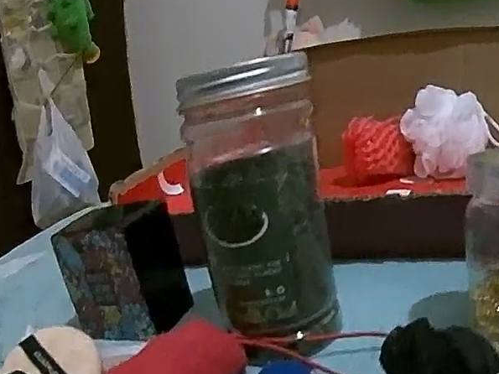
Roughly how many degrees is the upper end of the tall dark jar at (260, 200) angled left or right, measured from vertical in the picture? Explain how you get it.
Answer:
Ends: upper (250, 58); lower (283, 341)
Result: Left by 7 degrees.
